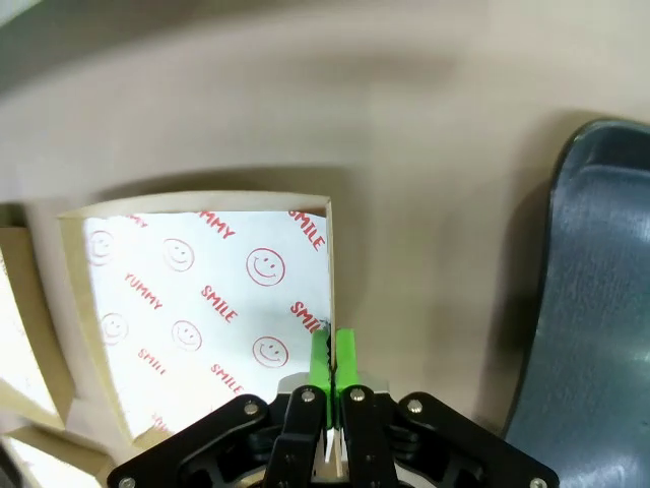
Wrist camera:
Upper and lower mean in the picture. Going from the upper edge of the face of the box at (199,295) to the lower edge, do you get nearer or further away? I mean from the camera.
further away
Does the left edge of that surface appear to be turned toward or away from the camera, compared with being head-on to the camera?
away from the camera
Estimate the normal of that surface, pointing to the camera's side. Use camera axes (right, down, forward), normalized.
[-0.11, 0.24, -0.96]
